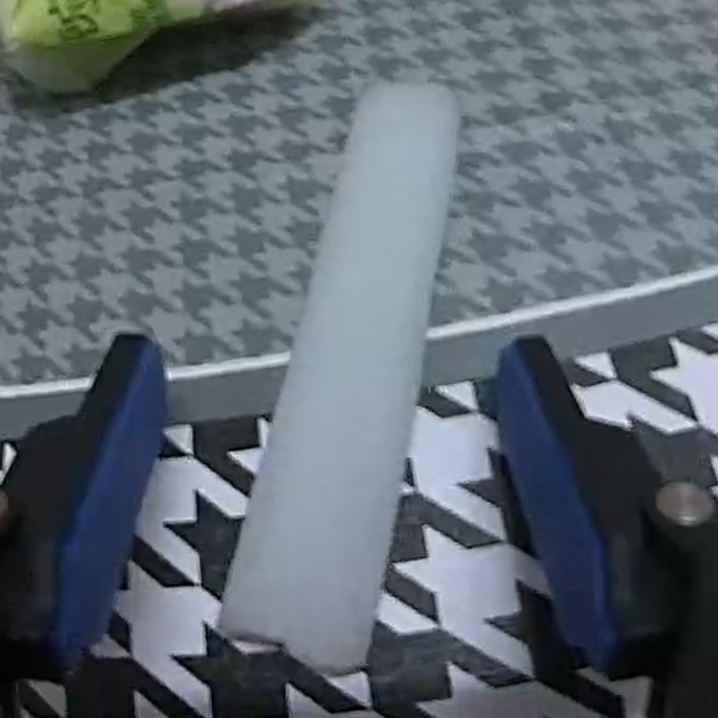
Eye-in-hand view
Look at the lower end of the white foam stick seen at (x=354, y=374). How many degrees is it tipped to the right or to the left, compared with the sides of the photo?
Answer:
13° left
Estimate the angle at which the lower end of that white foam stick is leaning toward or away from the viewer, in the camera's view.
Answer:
23° toward
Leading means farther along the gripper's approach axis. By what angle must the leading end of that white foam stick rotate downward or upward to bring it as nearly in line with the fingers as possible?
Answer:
Turn it 39° down
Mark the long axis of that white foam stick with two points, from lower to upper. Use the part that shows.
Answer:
(x=284, y=664) and (x=416, y=80)
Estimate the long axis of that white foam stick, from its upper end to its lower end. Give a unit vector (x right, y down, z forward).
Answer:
(-0.20, 0.91, -0.36)
